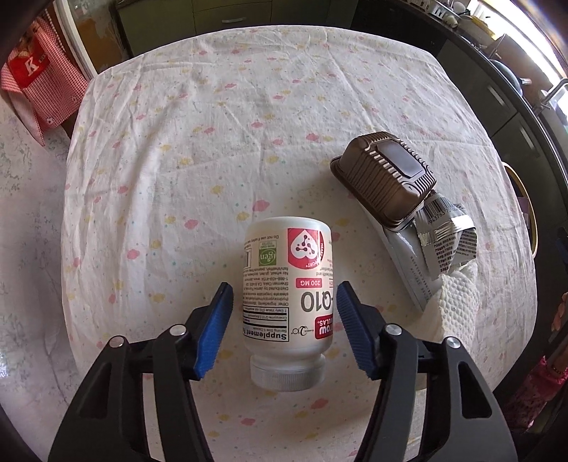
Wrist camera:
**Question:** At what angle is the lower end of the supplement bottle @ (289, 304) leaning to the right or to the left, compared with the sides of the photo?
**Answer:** 1 degree right

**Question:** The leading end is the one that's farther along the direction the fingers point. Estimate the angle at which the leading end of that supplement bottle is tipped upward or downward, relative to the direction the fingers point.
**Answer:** 63 degrees up

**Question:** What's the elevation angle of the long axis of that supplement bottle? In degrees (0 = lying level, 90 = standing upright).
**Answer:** 4 degrees

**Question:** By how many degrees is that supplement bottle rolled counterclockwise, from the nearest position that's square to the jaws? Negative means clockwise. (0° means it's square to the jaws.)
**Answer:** 1

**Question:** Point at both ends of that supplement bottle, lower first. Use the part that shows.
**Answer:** (290, 391) and (287, 216)

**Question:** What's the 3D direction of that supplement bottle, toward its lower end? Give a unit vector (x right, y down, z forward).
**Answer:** [0.02, 0.98, -0.21]

